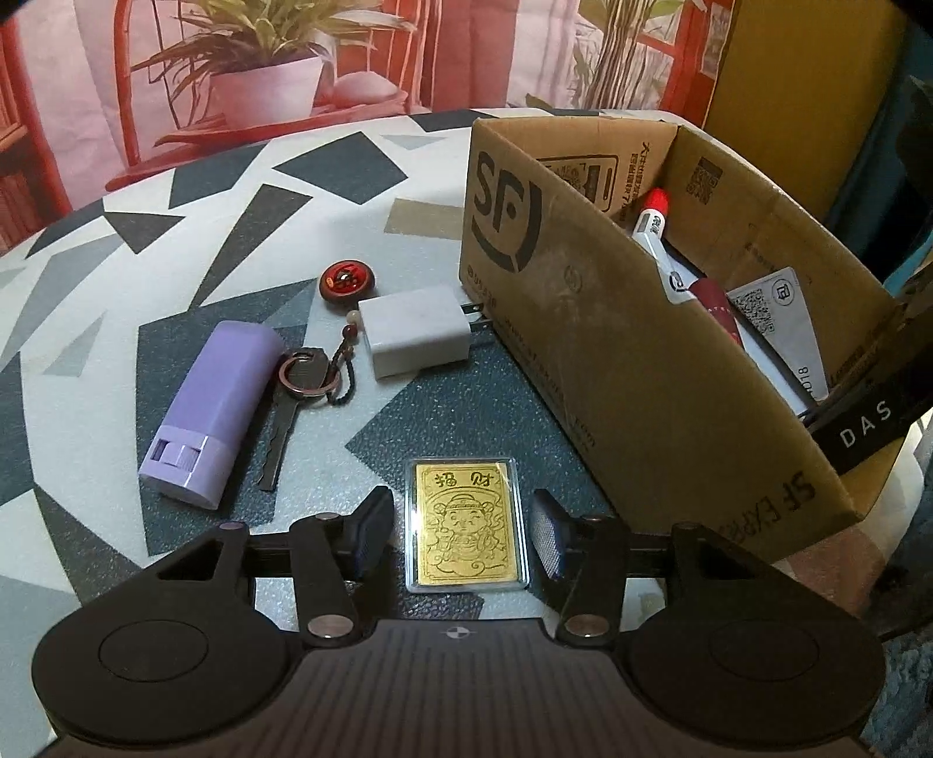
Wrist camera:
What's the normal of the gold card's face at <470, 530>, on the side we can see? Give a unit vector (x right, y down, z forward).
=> (0.03, -0.56, -0.83)
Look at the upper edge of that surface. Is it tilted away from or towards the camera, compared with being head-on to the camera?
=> Away.
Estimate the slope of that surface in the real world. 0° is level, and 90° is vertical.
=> 5 deg.
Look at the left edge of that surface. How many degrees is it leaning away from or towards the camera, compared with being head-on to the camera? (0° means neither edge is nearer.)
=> Towards by 2 deg.
